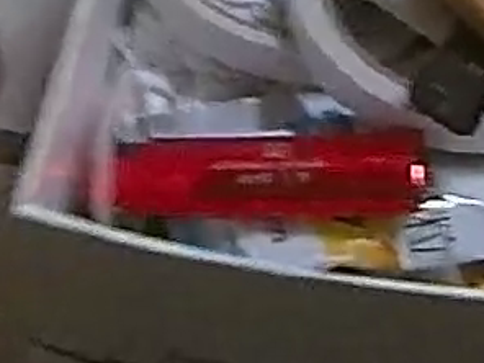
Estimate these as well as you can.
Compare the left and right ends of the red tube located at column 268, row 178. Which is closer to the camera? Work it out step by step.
Ends: right column 428, row 171; left column 107, row 177
Axis, left to right (right, down, forward): x=0.98, y=0.00, z=-0.19
Result: Right
